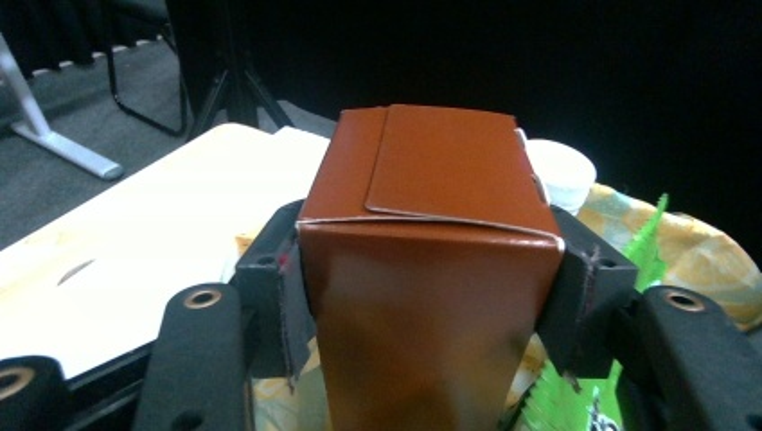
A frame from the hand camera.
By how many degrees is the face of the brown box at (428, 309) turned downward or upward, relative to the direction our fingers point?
12 deg downward.
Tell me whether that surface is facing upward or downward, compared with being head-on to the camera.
Downward.
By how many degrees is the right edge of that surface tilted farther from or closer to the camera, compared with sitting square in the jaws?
3 deg closer to the camera.
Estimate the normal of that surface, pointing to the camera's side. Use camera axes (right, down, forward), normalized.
(-0.06, 0.50, -0.87)
